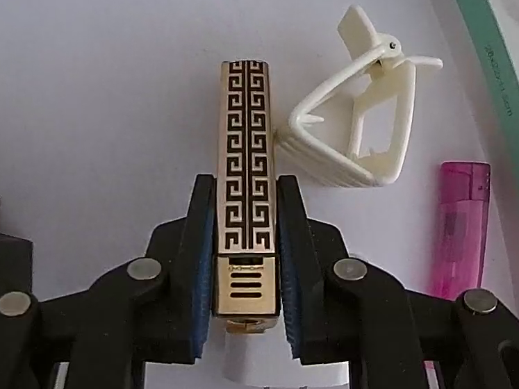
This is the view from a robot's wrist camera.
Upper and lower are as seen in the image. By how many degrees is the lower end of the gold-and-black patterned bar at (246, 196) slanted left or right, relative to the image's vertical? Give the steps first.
Ends: lower (247, 332); upper (245, 59)
Result: 0°
